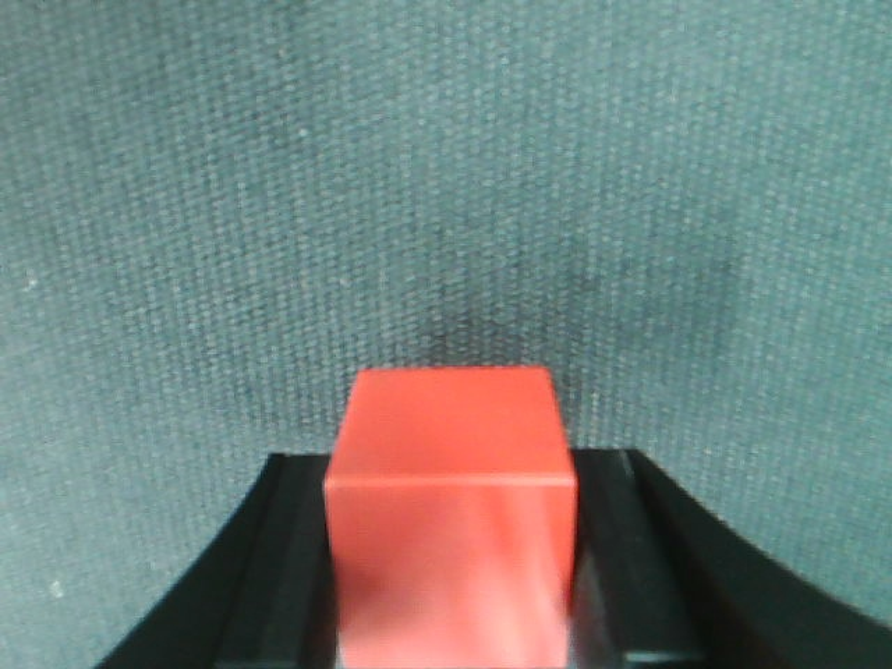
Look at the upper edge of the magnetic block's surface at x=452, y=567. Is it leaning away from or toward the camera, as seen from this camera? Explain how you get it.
Normal (right, down, forward): [0.00, 0.41, -0.91]
Result: Toward

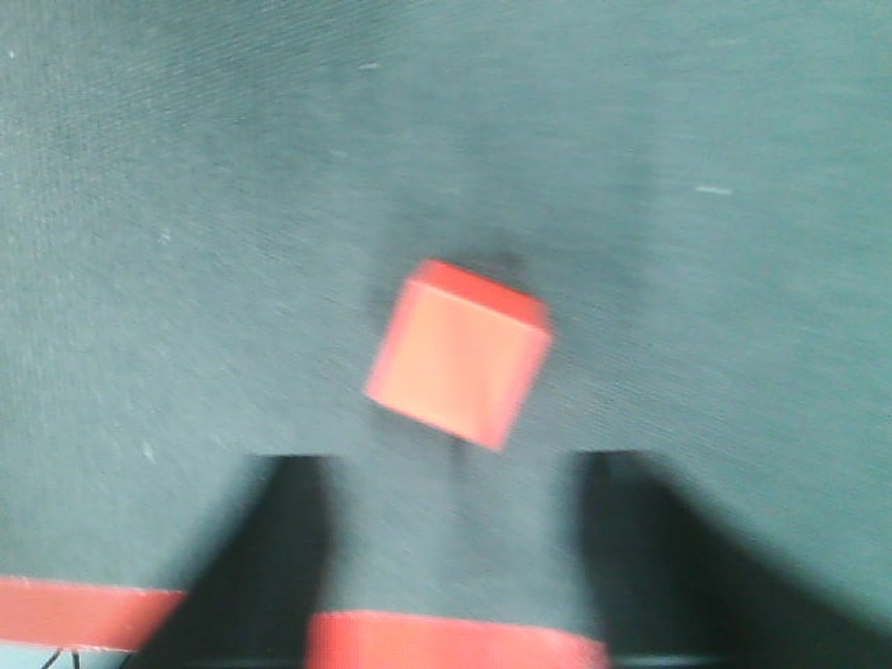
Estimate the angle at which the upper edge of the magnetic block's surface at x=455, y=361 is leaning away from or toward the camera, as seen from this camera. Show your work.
Normal (right, down, forward): [-0.14, 0.28, -0.95]
Result: Toward by 19 degrees

